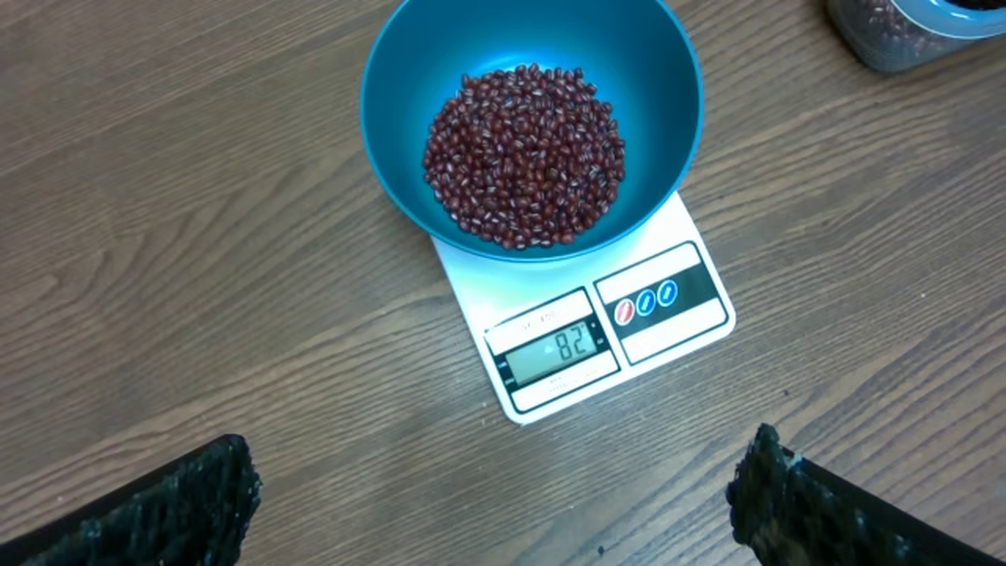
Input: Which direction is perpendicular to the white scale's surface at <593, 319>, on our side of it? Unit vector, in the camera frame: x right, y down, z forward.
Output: (0.00, -0.10, -1.00)
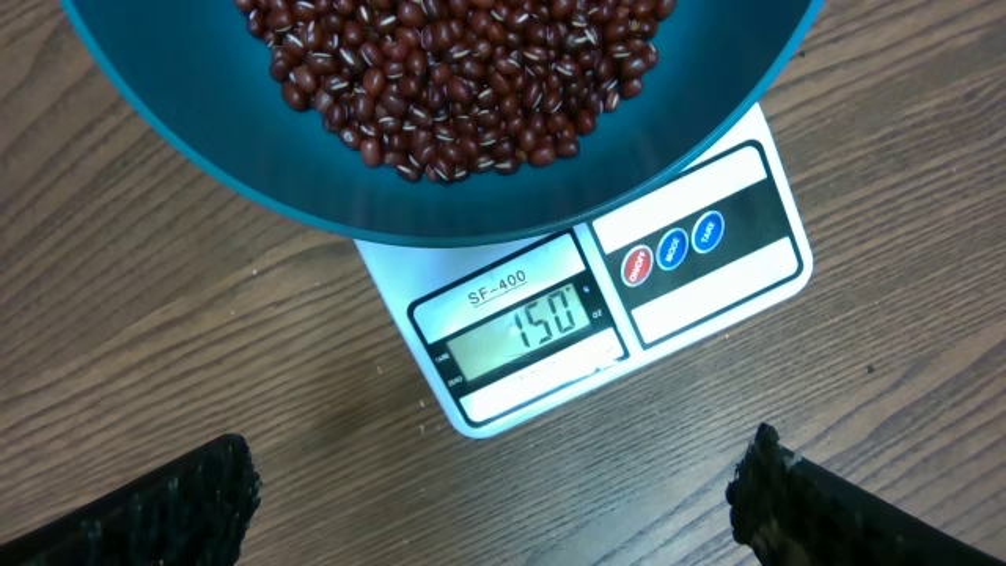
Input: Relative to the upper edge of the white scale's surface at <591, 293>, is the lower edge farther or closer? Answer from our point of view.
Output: farther
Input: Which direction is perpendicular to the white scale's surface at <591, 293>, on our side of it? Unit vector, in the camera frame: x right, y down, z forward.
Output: (0.03, 0.19, -0.98)
